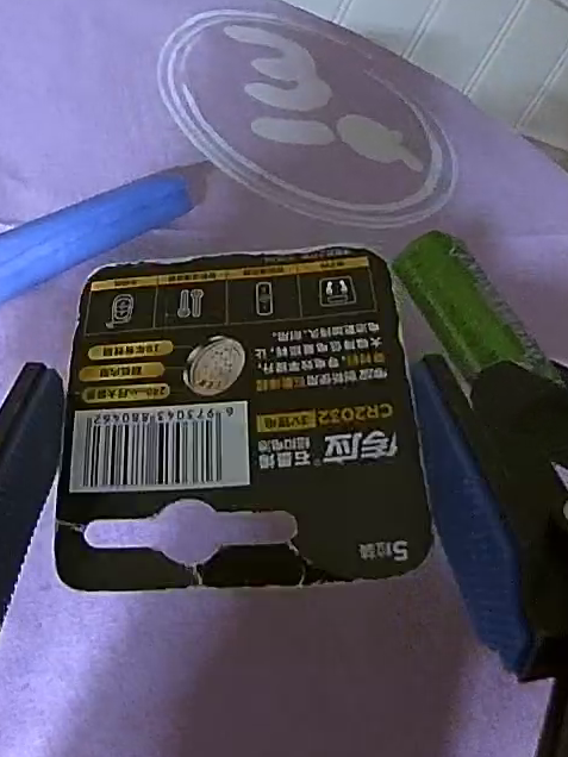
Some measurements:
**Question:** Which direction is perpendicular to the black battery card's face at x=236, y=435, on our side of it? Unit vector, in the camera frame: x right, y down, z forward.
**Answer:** [-0.12, -0.47, -0.87]

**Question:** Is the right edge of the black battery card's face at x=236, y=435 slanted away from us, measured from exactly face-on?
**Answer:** No.

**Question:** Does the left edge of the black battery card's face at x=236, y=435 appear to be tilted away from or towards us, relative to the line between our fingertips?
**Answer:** Away.

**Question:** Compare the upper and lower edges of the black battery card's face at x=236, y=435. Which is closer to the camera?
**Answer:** Lower.

